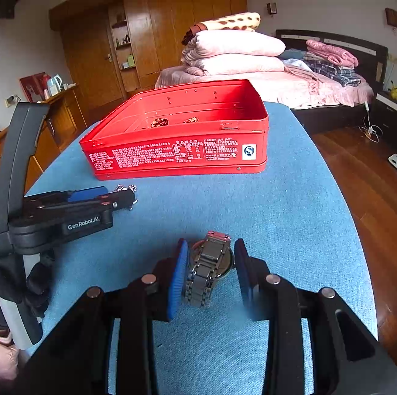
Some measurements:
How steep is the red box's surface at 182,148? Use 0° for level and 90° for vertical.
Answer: 90°
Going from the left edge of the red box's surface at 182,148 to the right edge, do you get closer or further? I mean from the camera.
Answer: closer
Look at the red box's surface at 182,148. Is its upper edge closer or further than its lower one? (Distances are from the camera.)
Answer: closer
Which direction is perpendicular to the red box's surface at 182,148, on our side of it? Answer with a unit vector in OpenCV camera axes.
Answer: x=-0.13, y=0.72, z=-0.68
